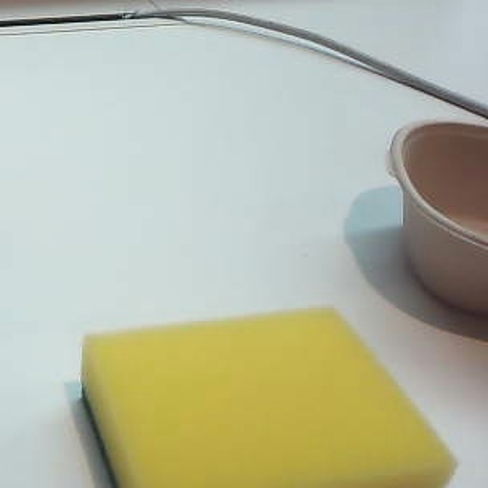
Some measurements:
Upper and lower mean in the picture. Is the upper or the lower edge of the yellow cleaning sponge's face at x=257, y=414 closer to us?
the lower edge
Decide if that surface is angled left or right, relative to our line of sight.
right
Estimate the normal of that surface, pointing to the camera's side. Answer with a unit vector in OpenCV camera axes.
[0.21, -0.78, -0.59]
